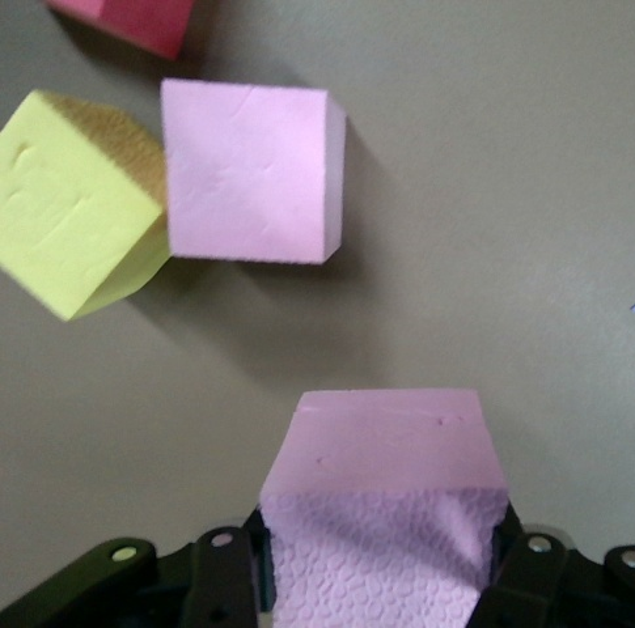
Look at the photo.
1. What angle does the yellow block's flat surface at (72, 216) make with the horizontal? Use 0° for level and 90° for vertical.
0 degrees
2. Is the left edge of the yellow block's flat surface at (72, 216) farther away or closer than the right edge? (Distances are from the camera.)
Farther away
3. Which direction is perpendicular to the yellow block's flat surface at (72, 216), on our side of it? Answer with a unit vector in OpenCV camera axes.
x=-0.16, y=0.26, z=-0.95
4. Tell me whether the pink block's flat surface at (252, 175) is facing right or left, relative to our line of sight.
Left
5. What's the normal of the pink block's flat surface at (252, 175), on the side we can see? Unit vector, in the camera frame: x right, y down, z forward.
x=-0.17, y=0.26, z=-0.95
